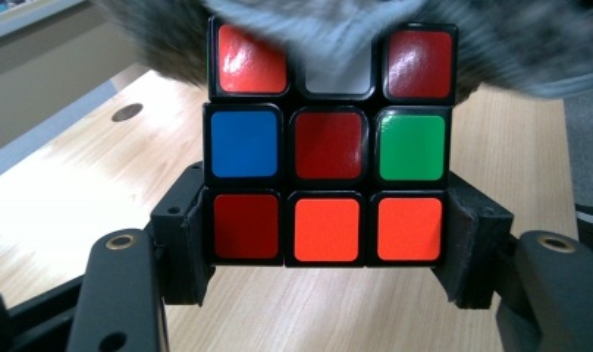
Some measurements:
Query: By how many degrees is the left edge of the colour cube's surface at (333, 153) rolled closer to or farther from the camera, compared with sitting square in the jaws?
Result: 1 deg farther from the camera
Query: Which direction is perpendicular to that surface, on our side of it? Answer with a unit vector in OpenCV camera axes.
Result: (0.04, 0.10, -0.99)
